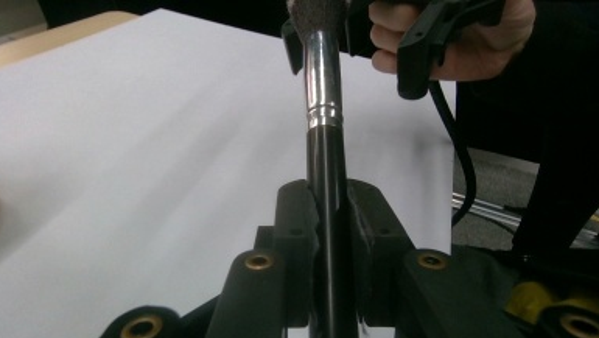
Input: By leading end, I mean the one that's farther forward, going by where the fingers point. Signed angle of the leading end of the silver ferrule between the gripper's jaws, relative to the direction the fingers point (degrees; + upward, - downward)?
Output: 45
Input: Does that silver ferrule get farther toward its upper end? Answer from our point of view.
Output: yes
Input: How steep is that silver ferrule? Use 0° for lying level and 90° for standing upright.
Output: 20°
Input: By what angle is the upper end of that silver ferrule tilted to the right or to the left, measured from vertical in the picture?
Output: to the left by 4°
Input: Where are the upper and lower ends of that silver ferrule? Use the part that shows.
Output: 319,31 and 327,127
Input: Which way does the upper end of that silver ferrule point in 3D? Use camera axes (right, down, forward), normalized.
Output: [-0.03, -0.86, 0.50]
